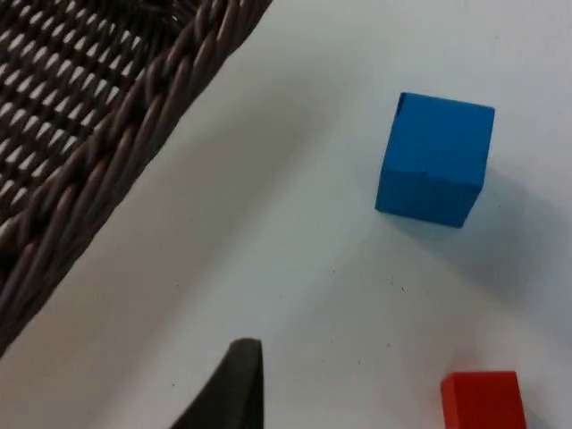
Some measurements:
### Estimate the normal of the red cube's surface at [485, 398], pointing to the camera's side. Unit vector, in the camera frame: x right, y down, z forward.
[-0.08, -0.38, -0.92]

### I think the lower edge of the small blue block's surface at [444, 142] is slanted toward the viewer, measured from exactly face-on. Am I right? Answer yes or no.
Yes

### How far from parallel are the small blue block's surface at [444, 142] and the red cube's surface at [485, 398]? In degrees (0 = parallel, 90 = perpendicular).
5°

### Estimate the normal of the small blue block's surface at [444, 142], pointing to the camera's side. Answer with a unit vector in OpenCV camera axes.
[-0.09, -0.45, -0.89]

